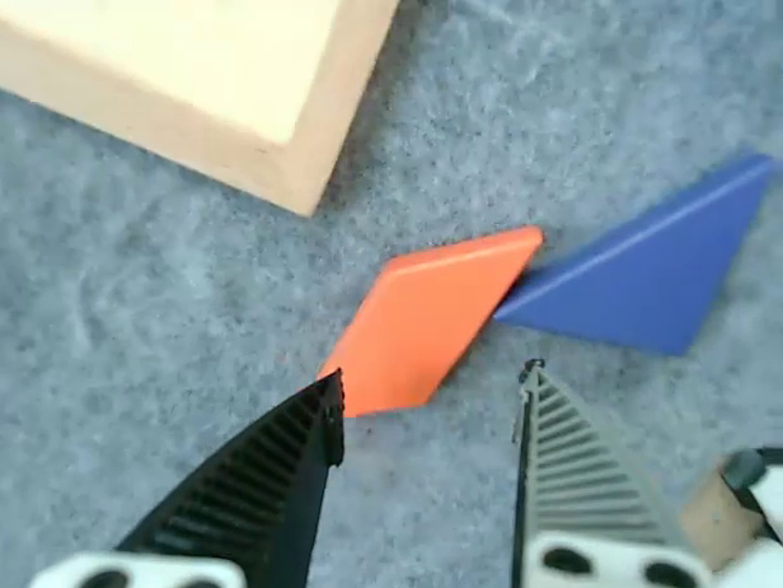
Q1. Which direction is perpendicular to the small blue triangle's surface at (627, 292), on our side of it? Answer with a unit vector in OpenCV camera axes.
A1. x=0.00, y=0.41, z=-0.91

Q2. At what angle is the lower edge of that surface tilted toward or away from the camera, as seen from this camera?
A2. 25° away from the camera.

